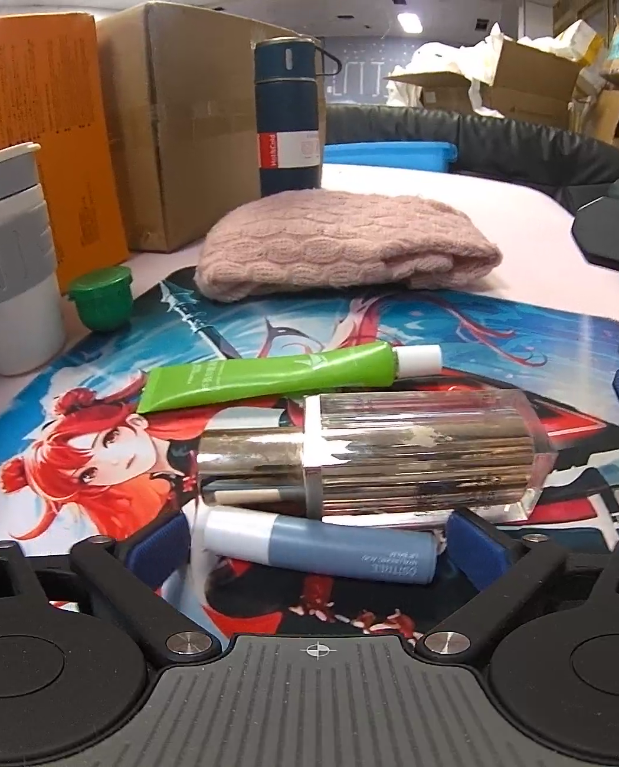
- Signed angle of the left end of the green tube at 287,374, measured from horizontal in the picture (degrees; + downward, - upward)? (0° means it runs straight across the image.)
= 6
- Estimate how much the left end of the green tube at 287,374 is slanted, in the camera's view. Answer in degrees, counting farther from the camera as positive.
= 5
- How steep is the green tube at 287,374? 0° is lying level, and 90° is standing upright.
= 4°
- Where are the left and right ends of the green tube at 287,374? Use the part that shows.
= 135,392 and 441,359
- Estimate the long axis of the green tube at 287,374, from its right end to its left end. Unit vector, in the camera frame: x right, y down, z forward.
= x=-0.99, y=0.11, z=0.04
